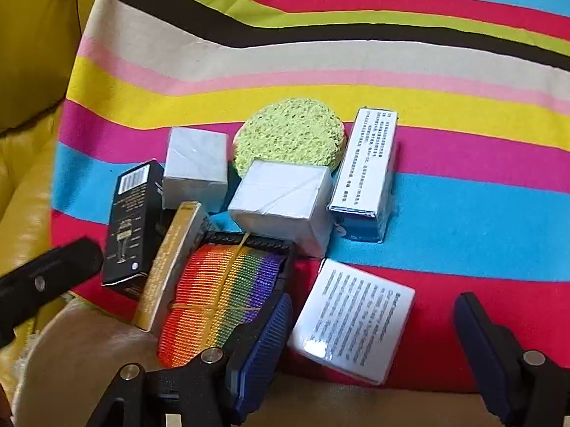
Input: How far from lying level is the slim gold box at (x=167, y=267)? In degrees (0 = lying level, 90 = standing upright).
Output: 7 degrees
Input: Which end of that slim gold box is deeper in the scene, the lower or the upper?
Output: Upper
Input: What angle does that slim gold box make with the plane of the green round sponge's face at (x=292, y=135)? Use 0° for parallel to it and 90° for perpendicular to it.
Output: 8 degrees
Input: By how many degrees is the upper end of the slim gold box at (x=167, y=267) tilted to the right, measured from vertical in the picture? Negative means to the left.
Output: 22
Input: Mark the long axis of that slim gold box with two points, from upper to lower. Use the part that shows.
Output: (x=197, y=202) and (x=143, y=334)
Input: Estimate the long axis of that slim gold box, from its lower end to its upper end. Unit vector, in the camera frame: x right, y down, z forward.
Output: x=0.29, y=-0.81, z=0.51
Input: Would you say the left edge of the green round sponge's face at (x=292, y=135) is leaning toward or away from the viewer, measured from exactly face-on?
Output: Away
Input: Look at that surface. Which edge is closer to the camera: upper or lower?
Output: Lower
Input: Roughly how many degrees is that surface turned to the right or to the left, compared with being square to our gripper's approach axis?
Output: 3 degrees left
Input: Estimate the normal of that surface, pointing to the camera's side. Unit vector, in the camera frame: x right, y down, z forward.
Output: x=-0.29, y=-0.46, z=-0.84
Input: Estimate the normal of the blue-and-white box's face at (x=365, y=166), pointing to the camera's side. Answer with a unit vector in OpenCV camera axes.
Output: x=-0.27, y=-0.46, z=-0.84
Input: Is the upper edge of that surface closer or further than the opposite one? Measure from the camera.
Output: Further
